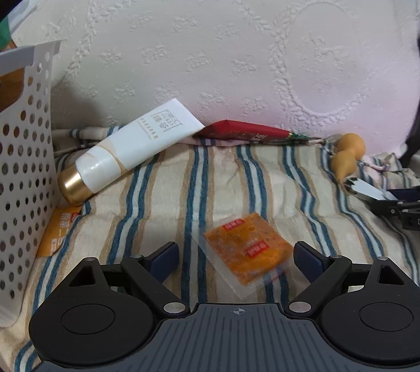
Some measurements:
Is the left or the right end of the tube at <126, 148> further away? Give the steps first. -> Ends: right <195, 108>; left <63, 196>
Axis, left to right (right, down, forward): x=0.74, y=-0.57, z=0.37
Result: Right.
